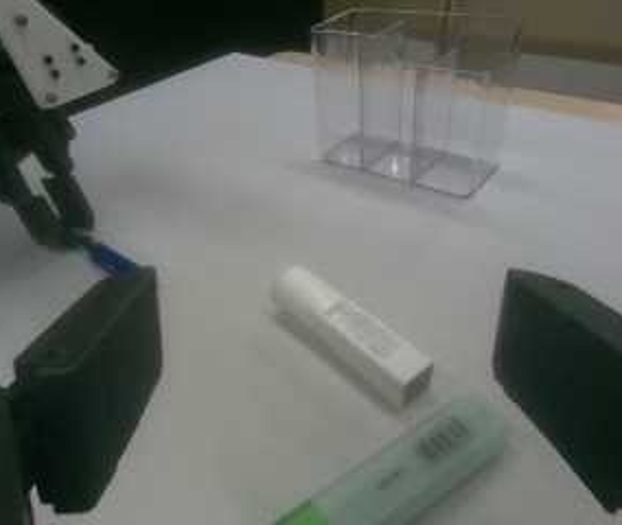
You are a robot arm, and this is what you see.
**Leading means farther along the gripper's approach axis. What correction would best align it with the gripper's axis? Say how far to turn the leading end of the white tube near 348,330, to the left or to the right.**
turn it 40° right

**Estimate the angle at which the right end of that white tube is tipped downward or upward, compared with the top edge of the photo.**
39° down

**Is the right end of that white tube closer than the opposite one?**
yes

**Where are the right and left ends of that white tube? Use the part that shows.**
421,389 and 279,274

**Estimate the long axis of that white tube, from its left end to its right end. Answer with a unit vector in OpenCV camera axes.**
x=0.65, y=0.48, z=-0.59

